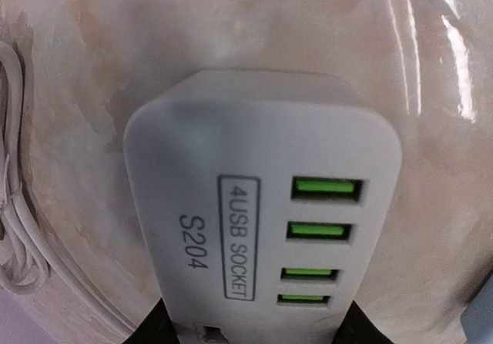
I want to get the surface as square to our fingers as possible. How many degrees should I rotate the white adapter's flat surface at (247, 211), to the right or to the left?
turn it 5° to the right

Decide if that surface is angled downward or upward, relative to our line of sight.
downward

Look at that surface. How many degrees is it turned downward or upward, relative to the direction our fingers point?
4° upward

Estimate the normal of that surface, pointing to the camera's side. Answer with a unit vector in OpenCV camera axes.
(-0.09, 0.41, -0.91)

